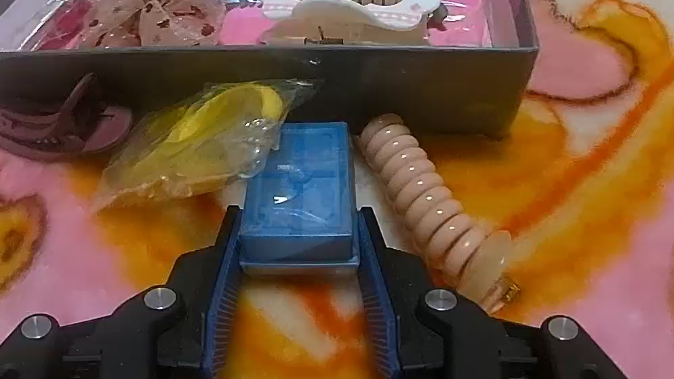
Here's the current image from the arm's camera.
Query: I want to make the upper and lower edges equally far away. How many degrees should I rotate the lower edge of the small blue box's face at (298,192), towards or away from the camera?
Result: turn it away from the camera by 37°
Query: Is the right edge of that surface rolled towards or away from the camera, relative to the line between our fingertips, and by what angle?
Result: towards by 7°
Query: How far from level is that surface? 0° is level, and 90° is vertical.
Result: 8°
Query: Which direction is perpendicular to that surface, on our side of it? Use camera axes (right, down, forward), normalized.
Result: (-0.05, -0.60, -0.80)
